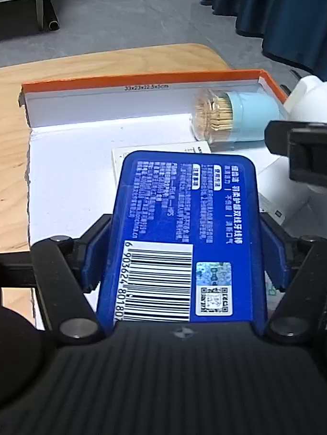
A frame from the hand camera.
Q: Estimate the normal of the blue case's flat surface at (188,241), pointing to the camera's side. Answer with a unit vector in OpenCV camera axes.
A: x=-0.02, y=-0.54, z=-0.84
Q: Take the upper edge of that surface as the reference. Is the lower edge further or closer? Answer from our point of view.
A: Closer
